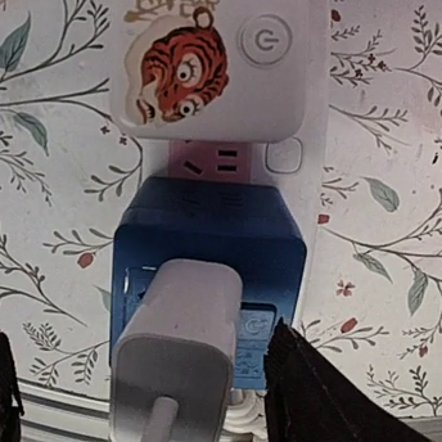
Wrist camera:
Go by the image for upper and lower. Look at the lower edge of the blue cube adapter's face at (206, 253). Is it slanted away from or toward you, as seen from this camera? Away from me
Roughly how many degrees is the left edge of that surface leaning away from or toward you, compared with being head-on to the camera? 0 deg
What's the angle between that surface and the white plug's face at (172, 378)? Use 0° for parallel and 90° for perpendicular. 3 deg
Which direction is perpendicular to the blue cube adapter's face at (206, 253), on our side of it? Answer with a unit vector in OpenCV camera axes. x=0.03, y=0.27, z=-0.96
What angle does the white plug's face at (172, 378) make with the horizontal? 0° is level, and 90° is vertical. 4 deg
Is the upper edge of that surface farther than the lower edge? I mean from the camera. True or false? False
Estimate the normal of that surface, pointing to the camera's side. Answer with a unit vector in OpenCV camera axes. x=-0.03, y=0.28, z=-0.96
